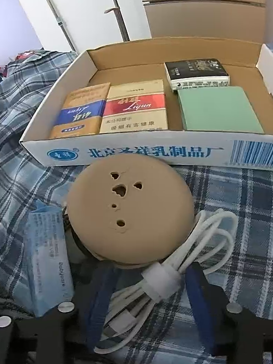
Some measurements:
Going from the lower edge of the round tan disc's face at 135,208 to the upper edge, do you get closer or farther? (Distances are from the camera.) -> Farther
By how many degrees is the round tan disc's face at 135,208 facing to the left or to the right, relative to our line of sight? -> 4° right
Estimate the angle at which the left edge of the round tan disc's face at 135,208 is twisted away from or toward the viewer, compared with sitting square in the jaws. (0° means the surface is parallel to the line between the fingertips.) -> 6° toward
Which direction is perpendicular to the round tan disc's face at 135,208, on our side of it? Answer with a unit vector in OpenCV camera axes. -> x=0.07, y=-0.61, z=-0.79
